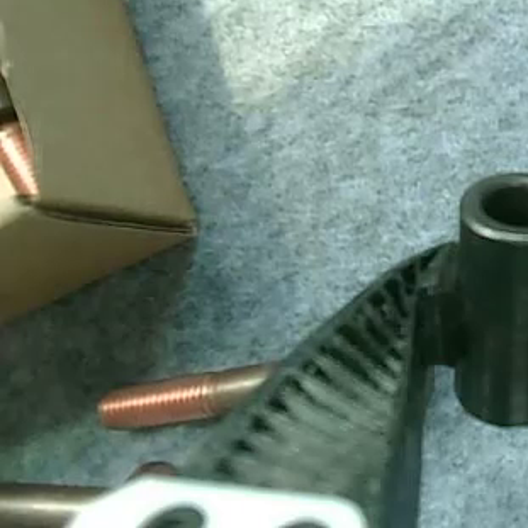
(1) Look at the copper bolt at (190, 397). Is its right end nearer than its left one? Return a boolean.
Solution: True
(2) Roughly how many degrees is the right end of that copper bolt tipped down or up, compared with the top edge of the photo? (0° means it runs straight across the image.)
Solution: 12° up
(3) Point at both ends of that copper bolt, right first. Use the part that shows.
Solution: (275, 379) and (99, 416)
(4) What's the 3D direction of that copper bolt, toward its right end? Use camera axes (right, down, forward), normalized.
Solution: [0.83, -0.18, -0.52]
